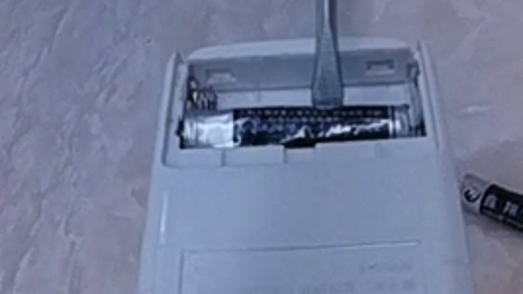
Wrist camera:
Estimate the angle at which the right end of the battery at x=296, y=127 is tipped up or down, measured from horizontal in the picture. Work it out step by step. Ends: right x=413, y=119; left x=179, y=133
Result: 3 deg up
